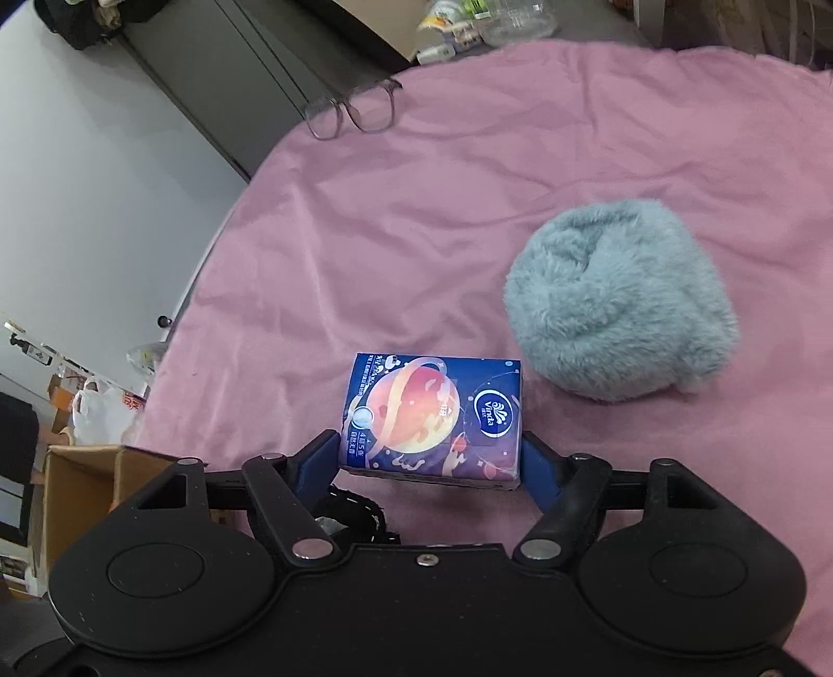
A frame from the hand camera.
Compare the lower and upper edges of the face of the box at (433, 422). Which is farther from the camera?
Upper
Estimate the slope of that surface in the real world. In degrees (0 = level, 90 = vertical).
13 degrees
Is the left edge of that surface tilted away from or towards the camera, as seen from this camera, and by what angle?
Away by 11 degrees
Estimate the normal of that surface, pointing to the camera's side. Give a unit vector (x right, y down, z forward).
[-0.22, -0.49, -0.84]
